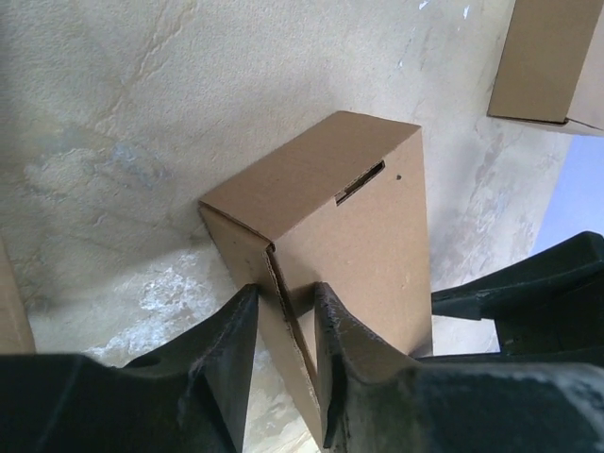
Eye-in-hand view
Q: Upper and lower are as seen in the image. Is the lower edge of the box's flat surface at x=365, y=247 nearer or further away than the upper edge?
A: further away
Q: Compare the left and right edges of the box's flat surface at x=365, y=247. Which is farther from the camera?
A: right
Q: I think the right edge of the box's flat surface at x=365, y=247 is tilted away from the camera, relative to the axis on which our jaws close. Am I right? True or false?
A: true
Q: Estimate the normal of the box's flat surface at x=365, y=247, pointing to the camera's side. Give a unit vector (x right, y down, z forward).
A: [0.66, 0.31, -0.69]
